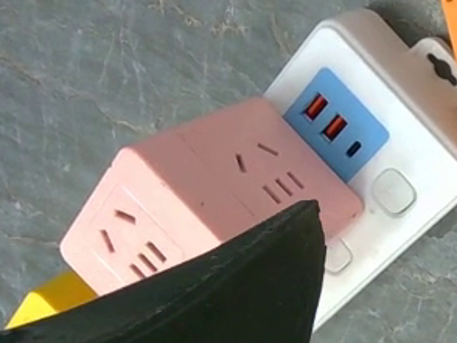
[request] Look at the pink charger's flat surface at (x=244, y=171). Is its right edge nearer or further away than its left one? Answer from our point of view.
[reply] Further away.
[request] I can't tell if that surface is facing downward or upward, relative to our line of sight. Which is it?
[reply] Up.
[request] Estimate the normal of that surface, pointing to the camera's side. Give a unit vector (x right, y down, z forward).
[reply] x=0.43, y=-0.59, z=-0.69
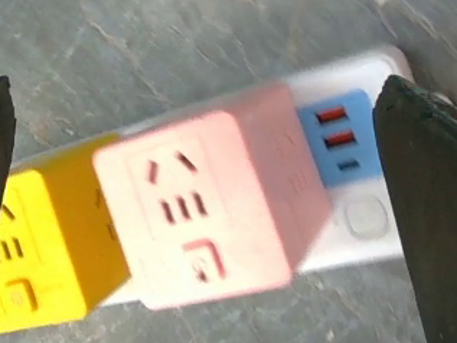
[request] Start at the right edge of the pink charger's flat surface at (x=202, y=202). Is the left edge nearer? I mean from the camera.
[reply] Nope.
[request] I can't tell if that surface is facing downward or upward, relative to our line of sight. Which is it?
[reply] Down.
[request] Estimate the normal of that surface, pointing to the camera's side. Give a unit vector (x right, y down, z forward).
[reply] x=-0.36, y=0.27, z=-0.89
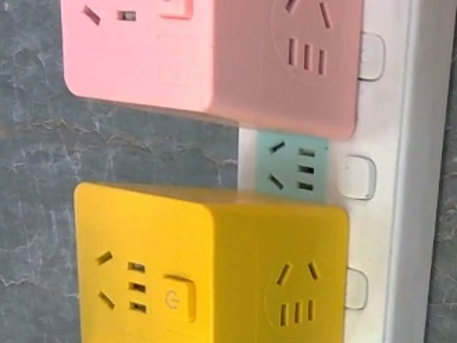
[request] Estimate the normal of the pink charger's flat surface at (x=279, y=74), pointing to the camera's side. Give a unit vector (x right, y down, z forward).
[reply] x=0.64, y=0.09, z=-0.76
